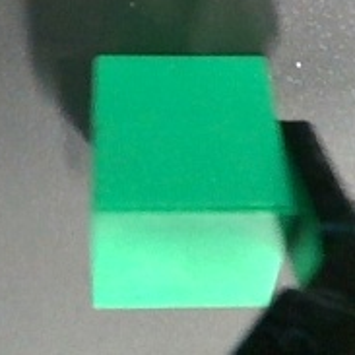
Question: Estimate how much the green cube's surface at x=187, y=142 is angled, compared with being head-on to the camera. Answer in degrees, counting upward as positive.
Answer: 33

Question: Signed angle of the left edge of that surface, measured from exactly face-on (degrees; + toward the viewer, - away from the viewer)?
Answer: 6

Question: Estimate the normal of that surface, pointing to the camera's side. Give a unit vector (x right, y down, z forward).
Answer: [0.08, -0.51, -0.86]

